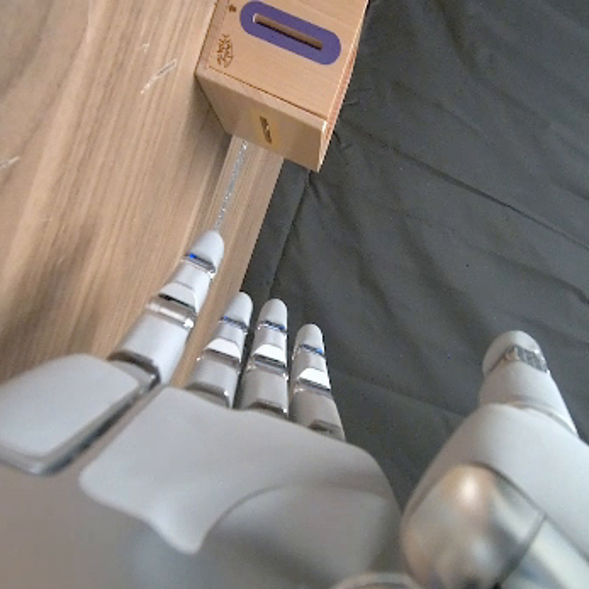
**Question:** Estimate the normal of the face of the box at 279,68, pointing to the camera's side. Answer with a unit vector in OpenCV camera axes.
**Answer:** [0.02, 0.02, -1.00]

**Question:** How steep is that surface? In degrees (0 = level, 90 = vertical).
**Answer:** 86°.

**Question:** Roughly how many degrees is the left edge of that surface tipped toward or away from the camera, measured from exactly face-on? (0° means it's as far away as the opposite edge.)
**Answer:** 0°.

